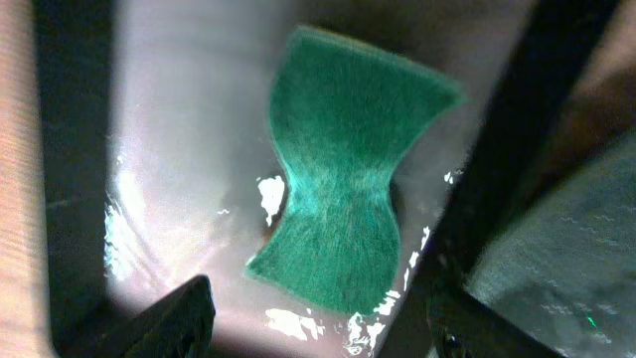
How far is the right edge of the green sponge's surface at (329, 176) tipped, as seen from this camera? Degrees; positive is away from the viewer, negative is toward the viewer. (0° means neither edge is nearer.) -6
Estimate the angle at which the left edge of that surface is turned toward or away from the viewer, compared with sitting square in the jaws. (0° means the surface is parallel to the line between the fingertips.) Away from the viewer by 7 deg
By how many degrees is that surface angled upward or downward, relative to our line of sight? Downward by 21 deg
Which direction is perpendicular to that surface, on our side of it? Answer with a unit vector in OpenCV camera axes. x=-0.13, y=0.36, z=-0.92
